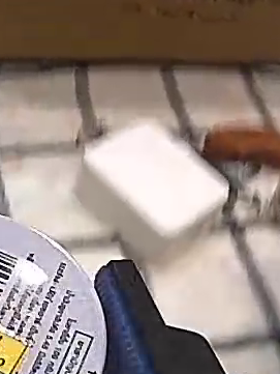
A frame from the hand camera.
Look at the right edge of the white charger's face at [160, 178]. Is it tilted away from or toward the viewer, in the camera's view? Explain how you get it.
Normal (right, down, forward): x=0.25, y=-0.67, z=-0.70
Result: away
